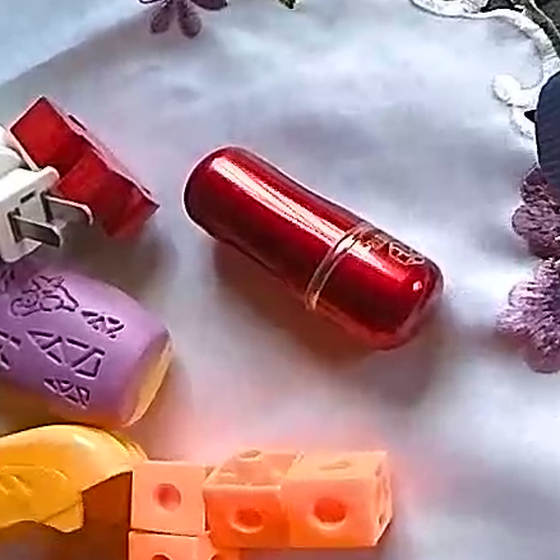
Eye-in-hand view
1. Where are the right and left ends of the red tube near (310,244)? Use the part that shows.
(421,324) and (201,159)
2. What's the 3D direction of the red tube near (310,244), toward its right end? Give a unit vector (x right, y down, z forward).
[0.71, 0.60, -0.37]
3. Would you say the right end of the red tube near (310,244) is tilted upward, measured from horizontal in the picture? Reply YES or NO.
NO
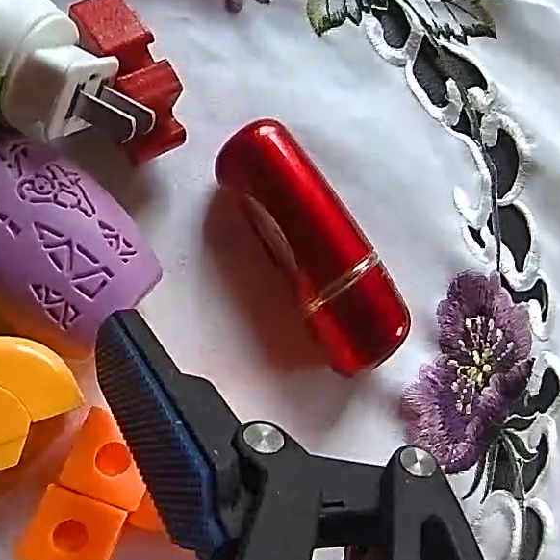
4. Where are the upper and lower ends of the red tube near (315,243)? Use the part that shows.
(238,129) and (381,361)
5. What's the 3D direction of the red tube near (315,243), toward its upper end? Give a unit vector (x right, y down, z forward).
[-0.55, -0.84, 0.05]
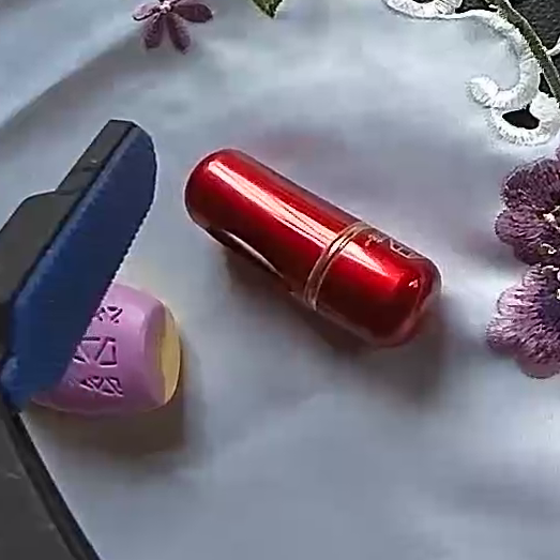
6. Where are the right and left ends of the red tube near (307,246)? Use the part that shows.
(423,321) and (196,164)
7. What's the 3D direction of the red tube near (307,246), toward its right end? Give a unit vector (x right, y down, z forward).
[0.72, 0.56, -0.41]
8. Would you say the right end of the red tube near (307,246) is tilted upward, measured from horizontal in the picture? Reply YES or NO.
NO
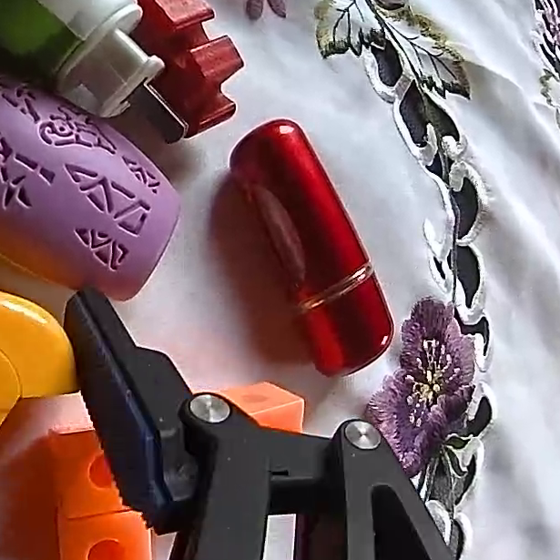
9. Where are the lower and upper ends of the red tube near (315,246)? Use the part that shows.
(356,370) and (262,125)
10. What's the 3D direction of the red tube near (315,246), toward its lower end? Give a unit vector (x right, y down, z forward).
[0.39, 0.92, 0.04]
